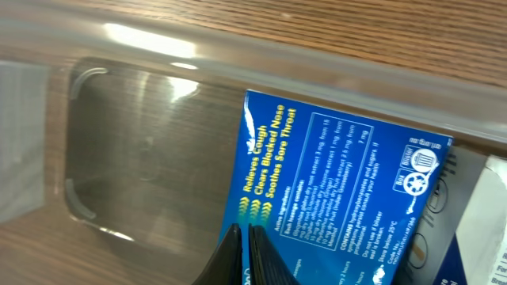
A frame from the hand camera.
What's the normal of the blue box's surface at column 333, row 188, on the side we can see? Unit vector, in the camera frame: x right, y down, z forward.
[-0.12, 0.15, -0.98]
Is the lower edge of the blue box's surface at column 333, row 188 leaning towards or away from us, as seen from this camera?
away
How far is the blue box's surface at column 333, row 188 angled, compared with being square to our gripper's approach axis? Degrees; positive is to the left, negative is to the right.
7
